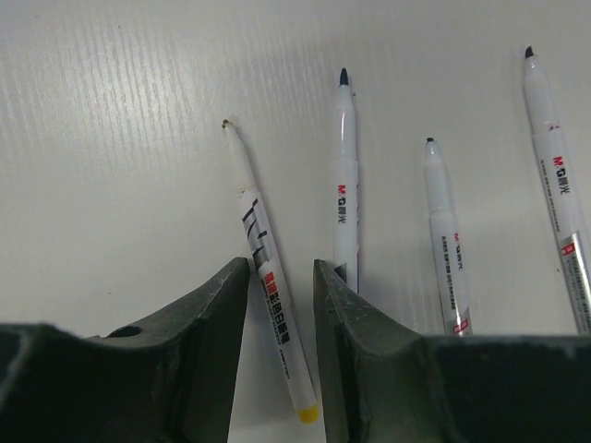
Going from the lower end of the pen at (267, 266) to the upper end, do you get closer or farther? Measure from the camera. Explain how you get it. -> Ends: upper (228, 119); lower (309, 423)
Axis, lower to upper (right, down, forward): x=-0.24, y=-0.97, z=-0.09
Result: Closer.
